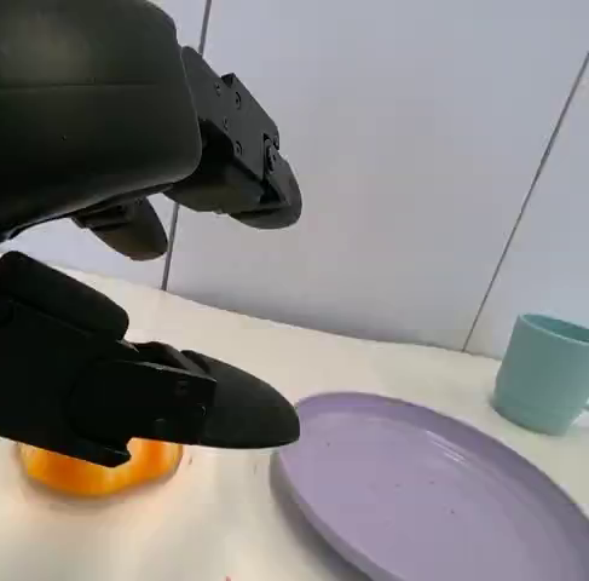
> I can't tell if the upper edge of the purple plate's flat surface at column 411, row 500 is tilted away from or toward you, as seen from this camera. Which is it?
Away
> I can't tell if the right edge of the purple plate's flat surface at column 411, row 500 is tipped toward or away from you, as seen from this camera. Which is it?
Away
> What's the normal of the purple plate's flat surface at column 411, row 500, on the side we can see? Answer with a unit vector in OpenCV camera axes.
[0.24, -0.91, -0.35]
